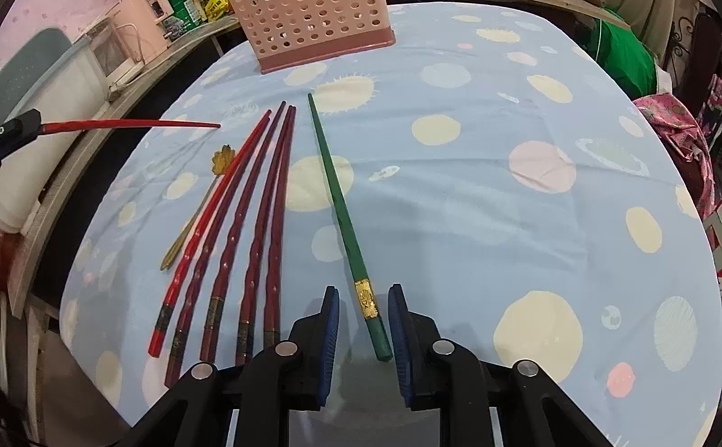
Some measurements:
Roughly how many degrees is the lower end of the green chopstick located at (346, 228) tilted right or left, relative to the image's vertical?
right by 16 deg
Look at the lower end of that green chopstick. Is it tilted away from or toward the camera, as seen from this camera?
toward
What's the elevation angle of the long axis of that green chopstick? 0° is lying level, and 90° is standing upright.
1 deg
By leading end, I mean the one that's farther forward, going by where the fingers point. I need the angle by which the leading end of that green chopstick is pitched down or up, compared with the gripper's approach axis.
up by 39 deg
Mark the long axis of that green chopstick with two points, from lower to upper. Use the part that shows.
(386, 362) and (309, 93)
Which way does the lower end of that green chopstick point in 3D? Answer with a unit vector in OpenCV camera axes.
x=0.25, y=0.77, z=-0.58
